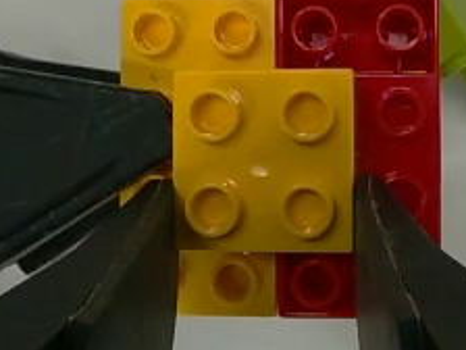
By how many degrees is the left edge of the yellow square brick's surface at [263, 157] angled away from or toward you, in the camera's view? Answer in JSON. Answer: {"direction": "away", "degrees": 3}
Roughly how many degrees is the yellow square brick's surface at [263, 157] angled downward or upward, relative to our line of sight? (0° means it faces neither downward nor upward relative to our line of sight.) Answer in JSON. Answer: {"direction": "down", "degrees": 4}
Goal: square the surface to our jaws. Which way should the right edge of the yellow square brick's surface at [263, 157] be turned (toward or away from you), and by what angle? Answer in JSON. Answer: {"turn": "none", "degrees": 0}
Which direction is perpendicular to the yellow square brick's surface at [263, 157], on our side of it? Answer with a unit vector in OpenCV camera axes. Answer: x=-0.09, y=0.09, z=-0.99
